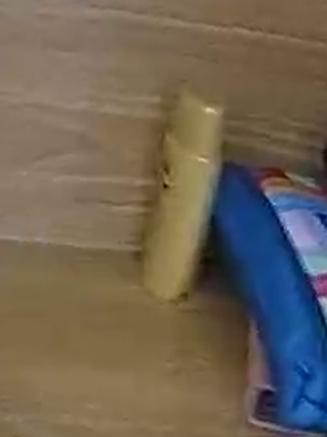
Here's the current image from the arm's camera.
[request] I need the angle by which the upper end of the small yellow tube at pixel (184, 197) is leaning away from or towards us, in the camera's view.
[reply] towards us by 22 deg
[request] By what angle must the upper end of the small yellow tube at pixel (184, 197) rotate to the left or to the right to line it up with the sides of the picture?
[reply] turn it to the left by 10 deg
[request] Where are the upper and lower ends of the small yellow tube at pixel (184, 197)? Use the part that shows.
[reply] (201, 92) and (163, 302)
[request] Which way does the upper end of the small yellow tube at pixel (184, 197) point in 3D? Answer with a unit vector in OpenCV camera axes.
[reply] x=0.17, y=-0.90, z=-0.39
